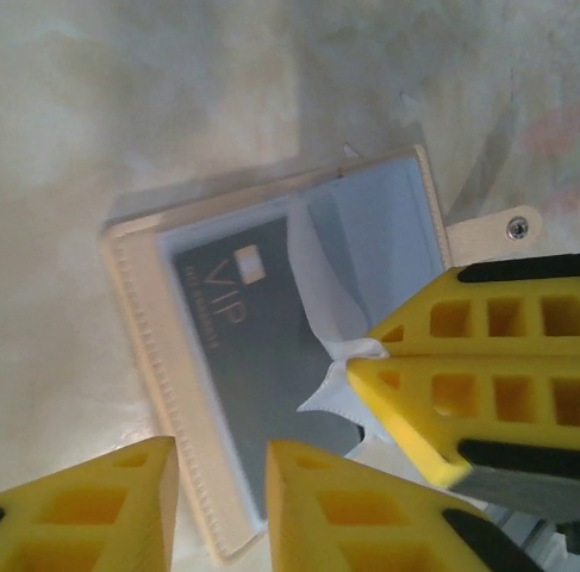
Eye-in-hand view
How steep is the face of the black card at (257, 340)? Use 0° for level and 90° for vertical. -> 2°
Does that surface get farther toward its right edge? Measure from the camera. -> yes
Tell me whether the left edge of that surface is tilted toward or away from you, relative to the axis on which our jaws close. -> toward
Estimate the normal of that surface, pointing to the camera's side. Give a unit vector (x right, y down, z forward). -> x=0.67, y=-0.03, z=-0.74
